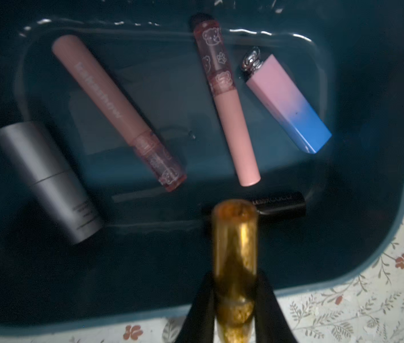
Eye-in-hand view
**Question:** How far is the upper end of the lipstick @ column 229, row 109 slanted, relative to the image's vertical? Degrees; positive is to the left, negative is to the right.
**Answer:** 16

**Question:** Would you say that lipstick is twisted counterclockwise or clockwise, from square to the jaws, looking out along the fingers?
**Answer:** counterclockwise

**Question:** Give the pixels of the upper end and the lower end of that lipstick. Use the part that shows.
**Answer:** column 202, row 12 and column 250, row 185

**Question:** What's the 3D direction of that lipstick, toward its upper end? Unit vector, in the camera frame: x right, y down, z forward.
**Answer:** (-0.33, -0.92, -0.21)

